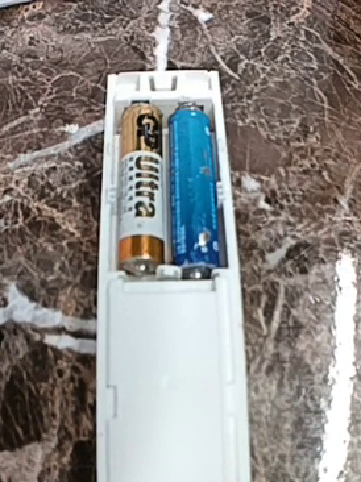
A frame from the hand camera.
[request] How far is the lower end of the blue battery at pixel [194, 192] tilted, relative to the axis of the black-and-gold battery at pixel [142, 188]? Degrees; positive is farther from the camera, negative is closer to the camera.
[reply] 1
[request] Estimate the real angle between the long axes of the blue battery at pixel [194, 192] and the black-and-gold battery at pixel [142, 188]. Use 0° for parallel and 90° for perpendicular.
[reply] 2 degrees.
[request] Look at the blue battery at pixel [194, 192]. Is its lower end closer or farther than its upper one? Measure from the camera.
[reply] Closer.
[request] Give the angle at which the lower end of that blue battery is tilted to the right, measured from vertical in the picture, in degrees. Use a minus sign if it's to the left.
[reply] 1
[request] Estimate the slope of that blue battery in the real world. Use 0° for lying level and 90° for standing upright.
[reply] 0 degrees.
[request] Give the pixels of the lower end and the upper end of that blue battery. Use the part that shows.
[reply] [196, 278] and [191, 105]
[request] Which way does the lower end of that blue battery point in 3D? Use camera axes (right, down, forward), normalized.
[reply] x=0.01, y=0.91, z=-0.42
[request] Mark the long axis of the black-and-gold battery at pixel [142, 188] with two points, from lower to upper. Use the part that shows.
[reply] [142, 274] and [143, 103]
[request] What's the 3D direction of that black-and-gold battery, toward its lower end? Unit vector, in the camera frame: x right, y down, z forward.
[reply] x=0.03, y=0.90, z=-0.44
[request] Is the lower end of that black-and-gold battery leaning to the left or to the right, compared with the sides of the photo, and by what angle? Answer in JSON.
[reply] {"direction": "none", "degrees": 0}
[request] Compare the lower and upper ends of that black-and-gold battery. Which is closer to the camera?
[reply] Lower.
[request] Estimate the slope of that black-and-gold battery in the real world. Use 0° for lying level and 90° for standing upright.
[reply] 1 degree.
